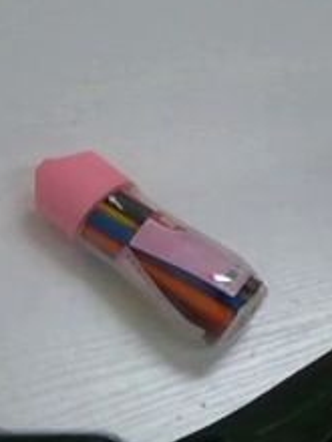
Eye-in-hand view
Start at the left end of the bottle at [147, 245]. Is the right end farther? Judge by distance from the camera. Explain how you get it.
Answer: Ends: right [245, 321]; left [41, 163]
Axis, left to right (right, down, forward): (0.73, 0.61, -0.32)
Result: No.
